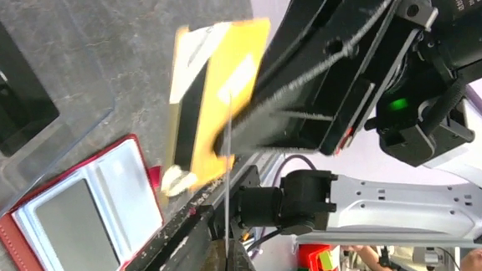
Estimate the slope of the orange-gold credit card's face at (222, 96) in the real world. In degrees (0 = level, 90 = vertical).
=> 38°
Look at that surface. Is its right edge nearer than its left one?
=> No
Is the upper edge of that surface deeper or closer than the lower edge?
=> Closer
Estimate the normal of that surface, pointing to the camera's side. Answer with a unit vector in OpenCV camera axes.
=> [0.71, 0.46, -0.53]
